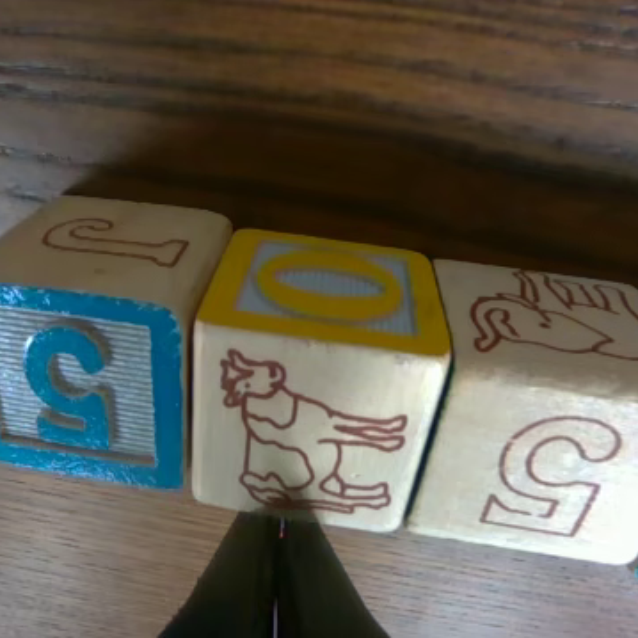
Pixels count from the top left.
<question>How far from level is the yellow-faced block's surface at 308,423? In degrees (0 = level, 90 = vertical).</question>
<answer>1 degree</answer>
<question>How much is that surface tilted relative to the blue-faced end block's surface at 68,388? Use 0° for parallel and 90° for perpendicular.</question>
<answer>1 degree</answer>
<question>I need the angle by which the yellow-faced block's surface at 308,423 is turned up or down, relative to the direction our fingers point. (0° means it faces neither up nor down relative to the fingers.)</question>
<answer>down by 5 degrees</answer>
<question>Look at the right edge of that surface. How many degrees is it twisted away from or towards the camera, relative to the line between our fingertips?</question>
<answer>towards by 8 degrees</answer>
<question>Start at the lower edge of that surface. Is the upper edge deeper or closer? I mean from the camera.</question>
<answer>closer</answer>
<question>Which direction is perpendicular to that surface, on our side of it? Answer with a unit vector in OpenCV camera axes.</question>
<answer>x=-0.07, y=0.49, z=-0.87</answer>
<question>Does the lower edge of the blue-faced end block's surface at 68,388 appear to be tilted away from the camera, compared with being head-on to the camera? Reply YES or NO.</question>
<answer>YES</answer>
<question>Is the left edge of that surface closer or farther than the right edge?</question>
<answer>farther</answer>
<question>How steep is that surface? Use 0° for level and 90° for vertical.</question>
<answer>1 degree</answer>
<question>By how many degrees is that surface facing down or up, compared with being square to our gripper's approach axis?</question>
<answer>down by 5 degrees</answer>
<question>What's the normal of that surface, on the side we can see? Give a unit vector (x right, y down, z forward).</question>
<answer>x=-0.08, y=0.50, z=-0.86</answer>
